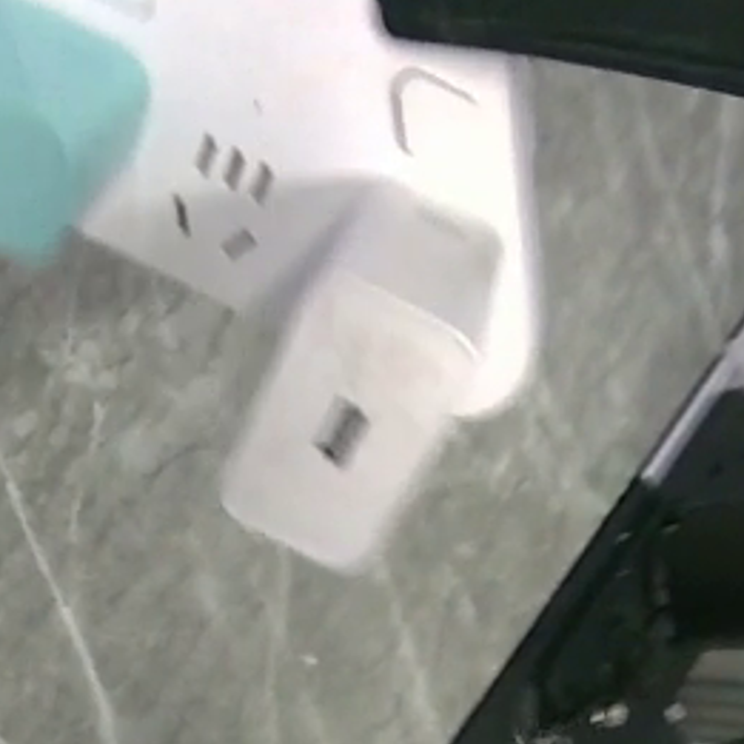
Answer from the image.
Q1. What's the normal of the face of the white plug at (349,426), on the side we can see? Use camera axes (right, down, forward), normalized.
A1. [-0.15, 0.24, -0.96]

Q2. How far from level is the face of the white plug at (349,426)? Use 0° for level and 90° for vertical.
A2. 53 degrees

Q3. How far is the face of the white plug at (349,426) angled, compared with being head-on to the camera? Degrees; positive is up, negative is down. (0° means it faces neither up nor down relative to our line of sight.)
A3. -17

